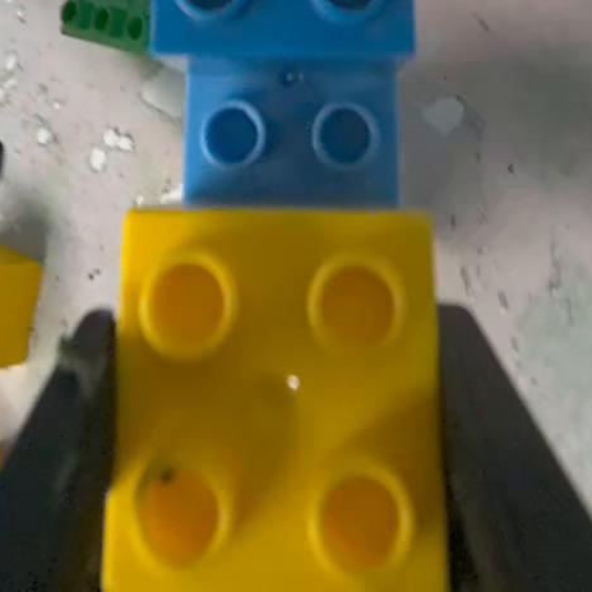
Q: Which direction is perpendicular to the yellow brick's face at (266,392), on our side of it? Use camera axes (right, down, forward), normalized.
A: [-0.03, 0.24, -0.97]
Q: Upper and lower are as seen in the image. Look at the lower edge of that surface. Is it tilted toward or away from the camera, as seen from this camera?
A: away
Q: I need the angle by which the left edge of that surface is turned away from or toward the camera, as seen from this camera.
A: away by 4 degrees
